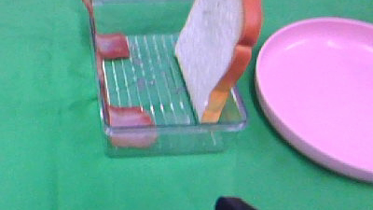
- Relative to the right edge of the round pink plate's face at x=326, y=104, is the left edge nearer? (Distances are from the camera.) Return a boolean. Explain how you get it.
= Normal (right, down, forward): x=0.26, y=-0.61, z=-0.75
Result: True
